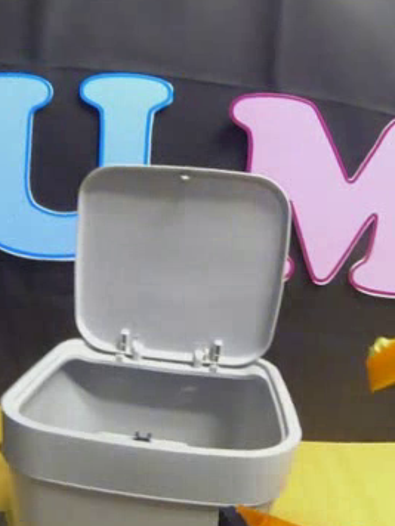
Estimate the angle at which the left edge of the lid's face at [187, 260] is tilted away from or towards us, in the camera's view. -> 1° away from us.
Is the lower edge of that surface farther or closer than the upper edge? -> Farther.
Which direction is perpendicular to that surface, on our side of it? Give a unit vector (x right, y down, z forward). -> x=0.00, y=0.26, z=-0.96
